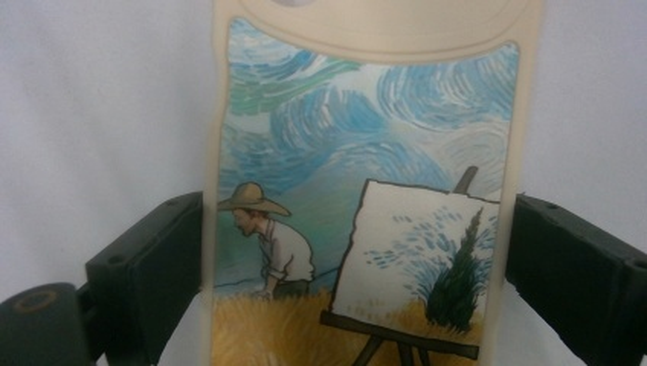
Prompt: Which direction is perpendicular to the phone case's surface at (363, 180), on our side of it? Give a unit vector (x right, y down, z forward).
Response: x=0.03, y=0.05, z=-1.00

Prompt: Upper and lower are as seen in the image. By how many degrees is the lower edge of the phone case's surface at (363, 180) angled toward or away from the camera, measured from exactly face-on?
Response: 3 deg away

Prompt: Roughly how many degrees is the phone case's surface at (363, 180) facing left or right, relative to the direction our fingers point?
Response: 1 deg right

